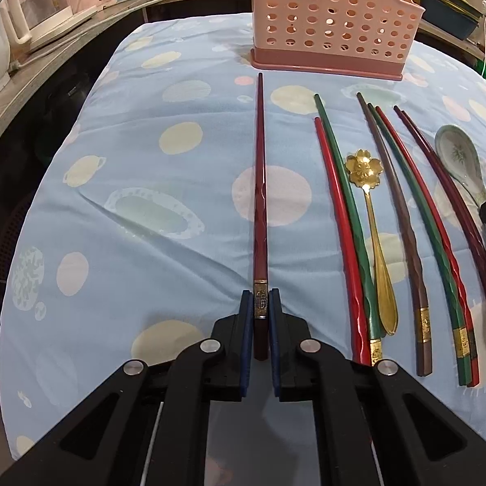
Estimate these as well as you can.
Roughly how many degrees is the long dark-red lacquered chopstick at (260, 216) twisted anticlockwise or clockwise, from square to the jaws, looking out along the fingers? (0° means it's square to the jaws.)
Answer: 0°
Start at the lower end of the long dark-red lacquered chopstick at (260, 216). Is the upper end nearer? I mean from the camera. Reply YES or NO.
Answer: NO
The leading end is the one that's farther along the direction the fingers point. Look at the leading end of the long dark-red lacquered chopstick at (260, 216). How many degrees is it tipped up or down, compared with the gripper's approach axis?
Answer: 48° up
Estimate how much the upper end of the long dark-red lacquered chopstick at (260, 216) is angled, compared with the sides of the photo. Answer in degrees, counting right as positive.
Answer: 0
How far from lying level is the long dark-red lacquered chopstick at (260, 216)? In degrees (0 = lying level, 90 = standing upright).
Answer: 1°
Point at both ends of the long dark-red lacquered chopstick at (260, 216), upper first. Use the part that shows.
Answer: (260, 73) and (260, 360)
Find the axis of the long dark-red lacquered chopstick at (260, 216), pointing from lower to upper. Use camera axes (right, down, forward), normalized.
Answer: (0.03, -0.91, 0.41)
